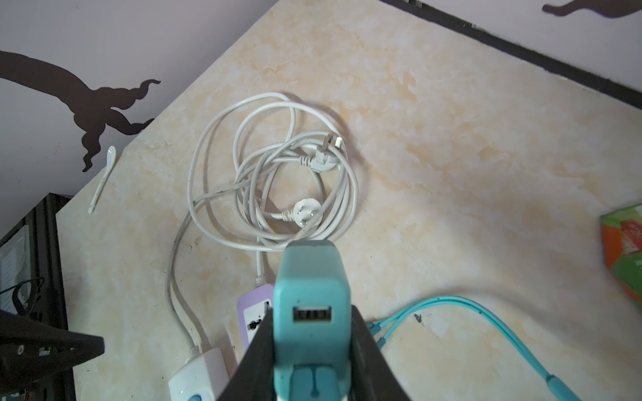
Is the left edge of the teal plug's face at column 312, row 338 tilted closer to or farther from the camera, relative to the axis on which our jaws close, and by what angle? 0 degrees
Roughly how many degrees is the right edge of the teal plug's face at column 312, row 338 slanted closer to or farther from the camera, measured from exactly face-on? 1 degree farther from the camera
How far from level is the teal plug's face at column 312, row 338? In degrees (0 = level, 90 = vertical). 29 degrees
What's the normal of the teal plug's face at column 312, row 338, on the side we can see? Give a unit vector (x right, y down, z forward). x=0.06, y=0.06, z=-1.00
